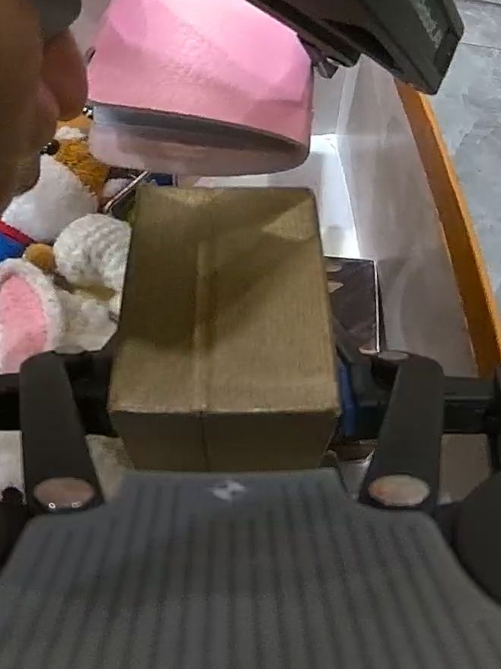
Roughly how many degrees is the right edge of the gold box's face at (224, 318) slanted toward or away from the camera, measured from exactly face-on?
toward by 3 degrees

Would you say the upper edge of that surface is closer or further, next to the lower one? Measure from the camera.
further

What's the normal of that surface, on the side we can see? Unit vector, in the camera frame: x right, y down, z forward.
[-0.01, -0.47, -0.88]

